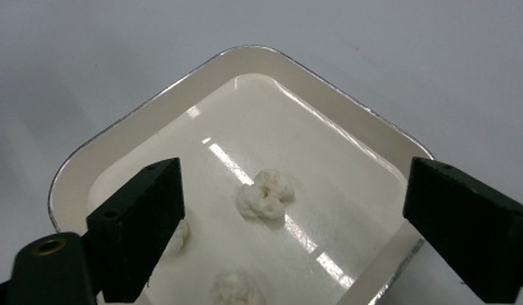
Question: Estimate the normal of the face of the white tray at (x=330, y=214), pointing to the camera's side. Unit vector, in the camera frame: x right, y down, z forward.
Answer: [-0.11, -0.51, -0.85]

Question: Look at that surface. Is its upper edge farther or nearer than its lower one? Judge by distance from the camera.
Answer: farther

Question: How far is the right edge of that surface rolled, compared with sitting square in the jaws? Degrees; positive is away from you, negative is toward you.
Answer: -5

